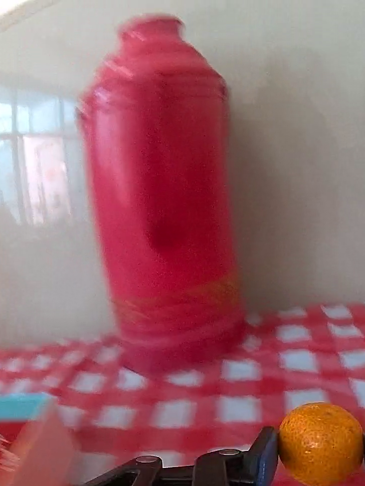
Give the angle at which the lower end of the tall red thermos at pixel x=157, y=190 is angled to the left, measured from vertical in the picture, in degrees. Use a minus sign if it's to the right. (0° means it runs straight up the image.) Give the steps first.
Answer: Ends: lower x=188, y=368; upper x=151, y=15
Result: -6
